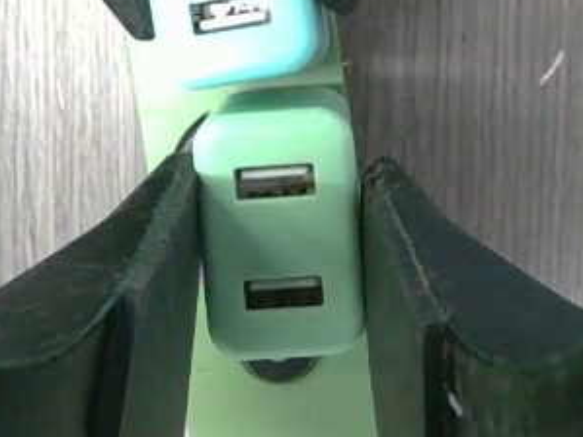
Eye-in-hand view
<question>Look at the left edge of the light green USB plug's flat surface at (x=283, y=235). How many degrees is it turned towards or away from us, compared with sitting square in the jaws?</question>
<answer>3 degrees away.</answer>
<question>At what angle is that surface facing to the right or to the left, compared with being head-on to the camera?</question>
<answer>4 degrees left.</answer>
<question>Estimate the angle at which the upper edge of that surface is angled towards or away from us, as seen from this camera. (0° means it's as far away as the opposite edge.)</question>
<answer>13 degrees towards.</answer>
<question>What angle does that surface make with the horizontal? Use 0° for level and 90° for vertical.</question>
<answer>4 degrees.</answer>
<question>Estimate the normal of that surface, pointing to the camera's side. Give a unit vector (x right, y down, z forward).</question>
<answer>(-0.05, 0.21, -0.98)</answer>
